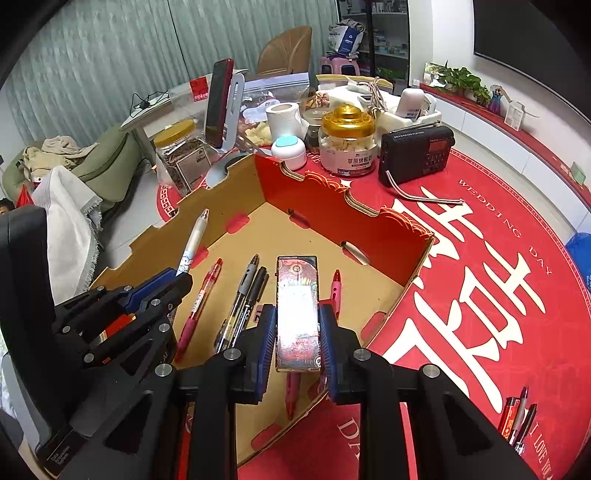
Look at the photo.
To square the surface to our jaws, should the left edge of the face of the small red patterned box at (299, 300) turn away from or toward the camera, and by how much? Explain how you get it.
Normal (right, down, forward): x=-0.04, y=-0.62, z=-0.79
Line between the fingertips: x=1.00, y=0.00, z=-0.01
Result: turn it 2° toward the camera
